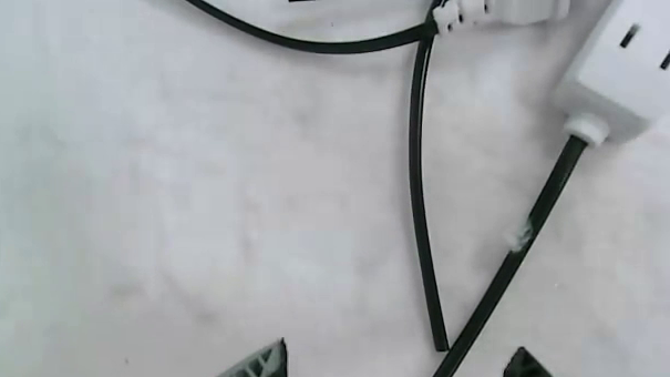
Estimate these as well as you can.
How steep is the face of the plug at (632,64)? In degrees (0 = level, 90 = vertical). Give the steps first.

Normal (right, down, forward): [-0.25, 0.01, -0.97]
Up: [-0.07, -0.11, -0.99]
Result: 12 degrees.

